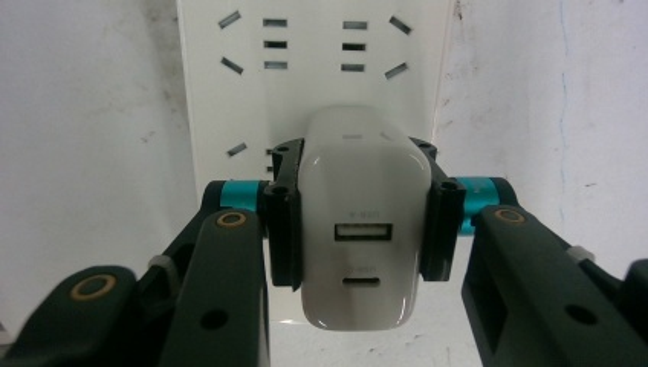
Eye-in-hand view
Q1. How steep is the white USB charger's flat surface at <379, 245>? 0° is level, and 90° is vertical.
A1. 1 deg

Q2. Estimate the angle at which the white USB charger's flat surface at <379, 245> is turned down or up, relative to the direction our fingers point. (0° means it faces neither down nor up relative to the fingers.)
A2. down by 1 deg

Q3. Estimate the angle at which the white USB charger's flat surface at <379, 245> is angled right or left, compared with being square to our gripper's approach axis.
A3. 0 deg

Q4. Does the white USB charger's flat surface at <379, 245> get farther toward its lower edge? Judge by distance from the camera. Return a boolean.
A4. true

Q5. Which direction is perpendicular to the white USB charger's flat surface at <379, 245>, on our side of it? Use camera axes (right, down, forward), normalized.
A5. x=0.00, y=0.33, z=-0.94

